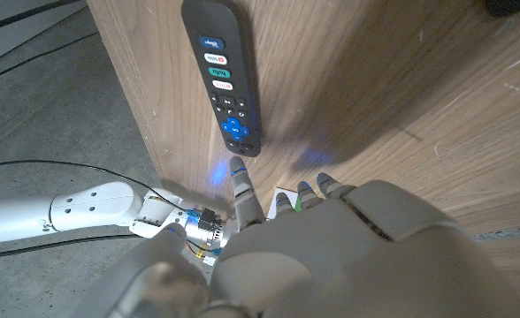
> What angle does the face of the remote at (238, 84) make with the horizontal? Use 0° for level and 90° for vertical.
3 degrees.
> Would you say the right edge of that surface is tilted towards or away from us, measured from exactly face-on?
Towards.
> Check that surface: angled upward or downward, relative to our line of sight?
Down.
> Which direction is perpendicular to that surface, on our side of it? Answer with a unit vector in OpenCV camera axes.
(-0.27, 0.79, -0.55)
